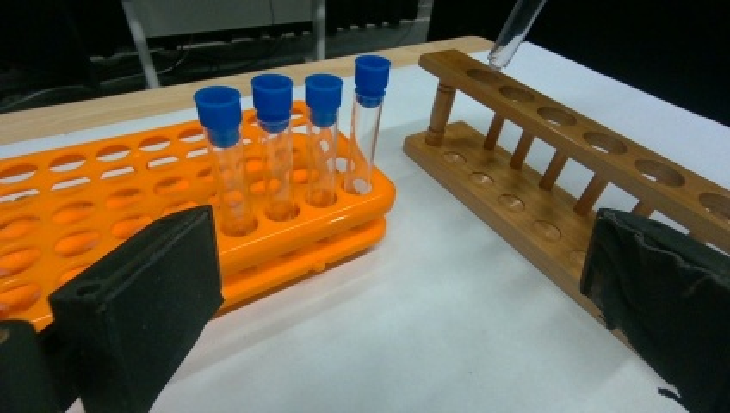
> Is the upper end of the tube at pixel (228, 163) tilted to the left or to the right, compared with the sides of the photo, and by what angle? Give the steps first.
Ends: upper (216, 86); lower (239, 236)
Result: left by 9°
